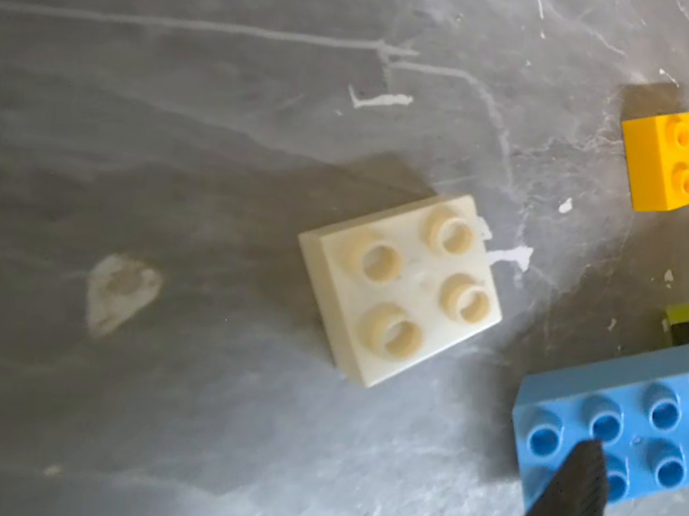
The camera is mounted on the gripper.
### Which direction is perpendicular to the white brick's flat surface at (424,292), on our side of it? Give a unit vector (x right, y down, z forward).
x=0.22, y=0.06, z=-0.97

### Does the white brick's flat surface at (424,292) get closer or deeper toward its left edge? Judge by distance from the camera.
closer

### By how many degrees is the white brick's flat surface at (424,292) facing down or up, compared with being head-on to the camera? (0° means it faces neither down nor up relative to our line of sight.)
down by 6°

